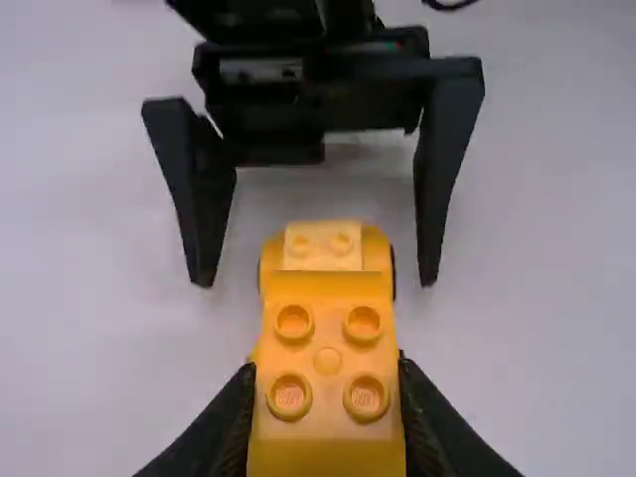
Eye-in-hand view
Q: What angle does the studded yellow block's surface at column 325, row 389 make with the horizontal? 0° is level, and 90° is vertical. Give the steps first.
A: Normal (right, down, forward): [-0.04, -0.62, -0.78]
Up: [-0.11, -0.55, -0.83]
Result: 6°
